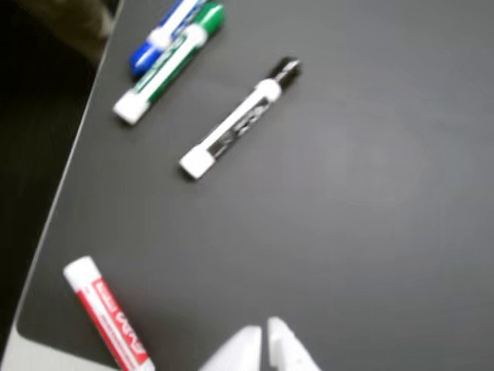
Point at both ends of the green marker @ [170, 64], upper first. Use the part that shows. [222, 5] and [122, 118]
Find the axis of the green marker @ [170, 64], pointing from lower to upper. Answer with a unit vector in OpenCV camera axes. [0.62, -0.78, 0.11]
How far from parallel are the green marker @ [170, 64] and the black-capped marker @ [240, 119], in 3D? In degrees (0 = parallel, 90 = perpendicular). 5°
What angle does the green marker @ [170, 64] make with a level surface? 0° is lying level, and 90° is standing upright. 1°
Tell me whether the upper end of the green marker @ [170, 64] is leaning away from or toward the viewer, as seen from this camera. Away
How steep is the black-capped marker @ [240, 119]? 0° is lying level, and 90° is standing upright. 2°
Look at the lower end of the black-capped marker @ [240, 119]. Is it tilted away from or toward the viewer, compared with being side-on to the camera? Toward
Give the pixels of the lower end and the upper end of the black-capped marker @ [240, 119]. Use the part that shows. [187, 172] and [298, 59]
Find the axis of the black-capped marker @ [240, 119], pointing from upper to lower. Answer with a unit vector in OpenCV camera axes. [-0.68, 0.72, -0.12]
